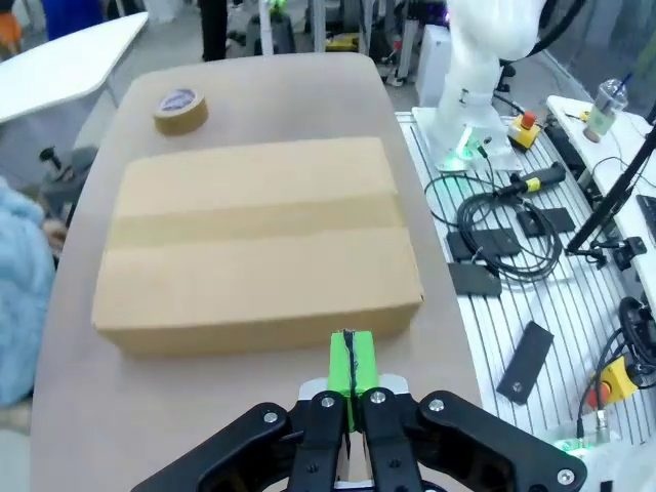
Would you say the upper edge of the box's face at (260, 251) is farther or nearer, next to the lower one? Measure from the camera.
Farther.
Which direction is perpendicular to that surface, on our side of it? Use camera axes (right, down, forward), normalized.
[0.03, -0.54, -0.84]
